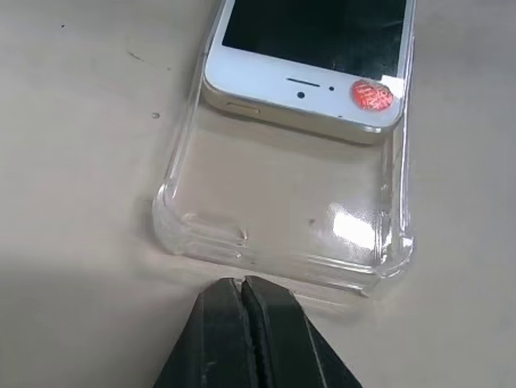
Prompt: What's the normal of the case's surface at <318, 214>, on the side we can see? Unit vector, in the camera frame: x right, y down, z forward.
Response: (0.15, -0.54, -0.83)

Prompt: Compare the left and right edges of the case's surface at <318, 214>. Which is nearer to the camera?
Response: the left edge

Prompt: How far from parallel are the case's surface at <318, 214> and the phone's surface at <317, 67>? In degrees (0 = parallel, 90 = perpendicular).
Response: 1 deg

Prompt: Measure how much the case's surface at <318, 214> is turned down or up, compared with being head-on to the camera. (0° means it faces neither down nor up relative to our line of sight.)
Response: up by 31 deg

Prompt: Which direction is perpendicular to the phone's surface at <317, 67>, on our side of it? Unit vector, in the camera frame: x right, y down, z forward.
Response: (0.16, -0.53, -0.83)

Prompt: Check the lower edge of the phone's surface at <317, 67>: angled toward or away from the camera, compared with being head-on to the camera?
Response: toward the camera

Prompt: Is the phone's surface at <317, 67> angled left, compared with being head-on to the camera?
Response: nope

